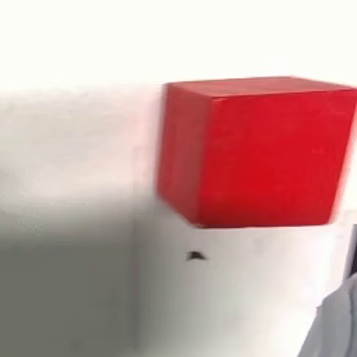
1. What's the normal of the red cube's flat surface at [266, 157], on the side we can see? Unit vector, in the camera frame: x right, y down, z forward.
x=0.31, y=0.30, z=-0.90
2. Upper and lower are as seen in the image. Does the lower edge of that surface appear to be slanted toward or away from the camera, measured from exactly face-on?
Away.
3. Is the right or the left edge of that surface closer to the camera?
Left.
